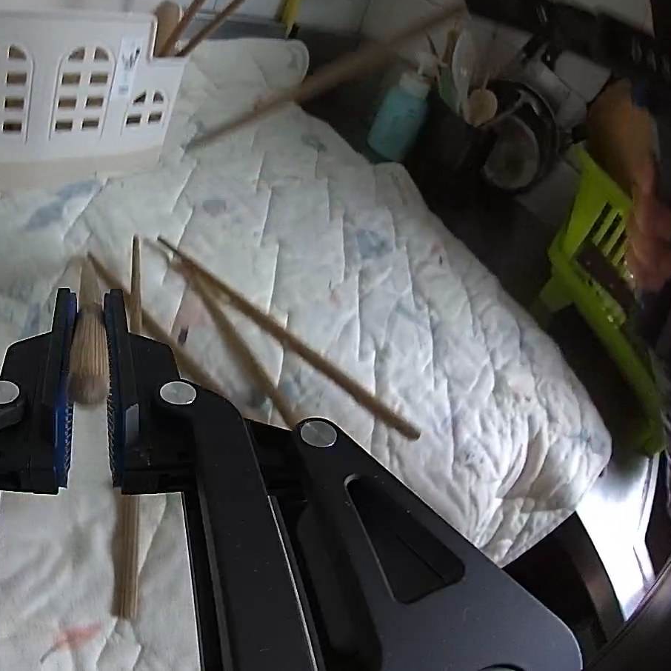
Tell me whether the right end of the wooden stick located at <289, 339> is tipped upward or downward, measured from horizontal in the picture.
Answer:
downward
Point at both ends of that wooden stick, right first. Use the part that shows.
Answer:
<417, 438> and <158, 238>
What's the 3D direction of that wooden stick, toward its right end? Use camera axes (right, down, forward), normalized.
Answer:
x=0.80, y=0.60, z=0.07
